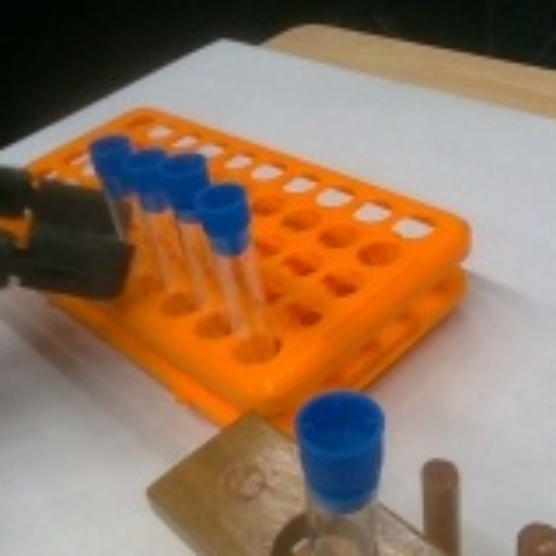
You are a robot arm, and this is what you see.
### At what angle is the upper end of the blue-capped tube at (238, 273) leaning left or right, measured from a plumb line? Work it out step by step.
Ends: upper (216, 184); lower (260, 361)
Axis, lower to upper (right, down, forward): [-0.15, -0.73, -0.66]
Up: [-0.18, -0.78, -0.60]
Result: 1° right

